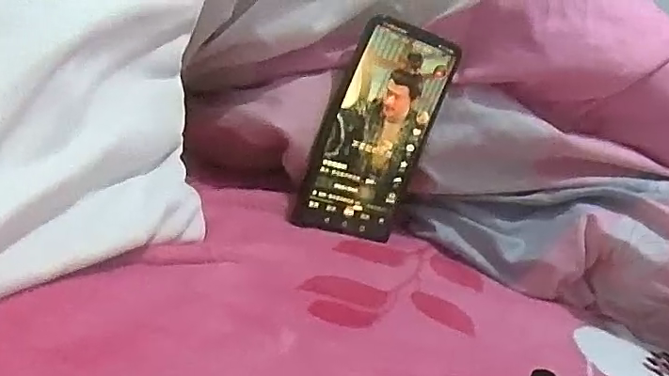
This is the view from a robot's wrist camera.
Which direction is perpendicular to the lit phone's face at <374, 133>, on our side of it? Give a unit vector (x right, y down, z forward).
x=0.37, y=0.06, z=-0.93
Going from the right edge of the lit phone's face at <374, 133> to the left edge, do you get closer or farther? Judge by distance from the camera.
closer
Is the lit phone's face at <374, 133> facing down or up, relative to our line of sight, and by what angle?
0°
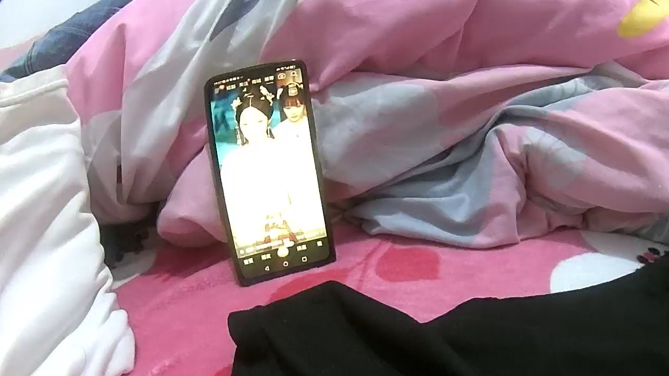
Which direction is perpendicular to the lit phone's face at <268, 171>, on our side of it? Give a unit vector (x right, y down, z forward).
x=0.11, y=-0.03, z=-0.99
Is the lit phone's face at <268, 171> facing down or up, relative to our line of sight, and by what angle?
up by 5°
